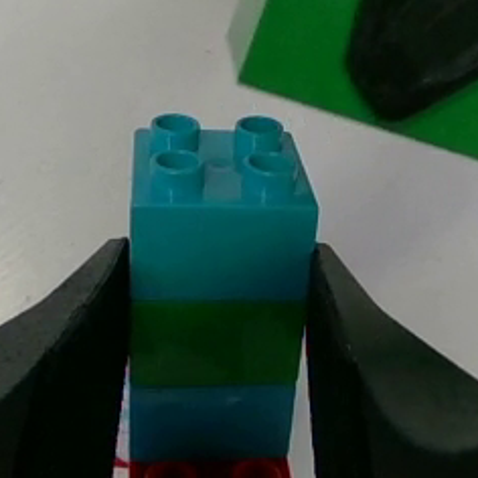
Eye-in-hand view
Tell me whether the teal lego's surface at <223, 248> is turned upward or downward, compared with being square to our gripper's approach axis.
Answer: upward
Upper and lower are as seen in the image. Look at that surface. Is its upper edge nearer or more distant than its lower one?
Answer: nearer
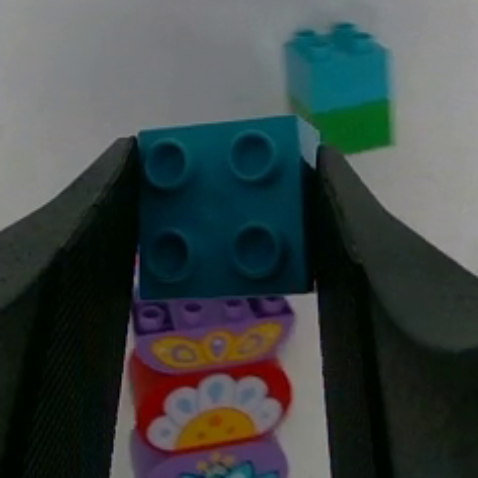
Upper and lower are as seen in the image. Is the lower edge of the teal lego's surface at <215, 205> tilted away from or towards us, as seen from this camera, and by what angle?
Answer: 4 degrees towards us
